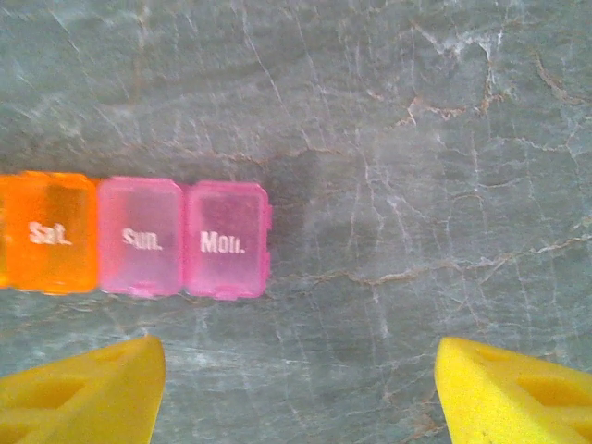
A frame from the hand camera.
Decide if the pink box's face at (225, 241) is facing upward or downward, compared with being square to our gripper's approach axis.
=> Upward
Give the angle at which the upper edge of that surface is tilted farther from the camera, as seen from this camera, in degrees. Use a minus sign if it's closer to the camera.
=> -5
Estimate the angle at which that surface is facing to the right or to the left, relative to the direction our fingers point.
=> To the right by 5 degrees
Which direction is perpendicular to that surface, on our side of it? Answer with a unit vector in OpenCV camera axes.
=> (0.07, 0.04, -1.00)
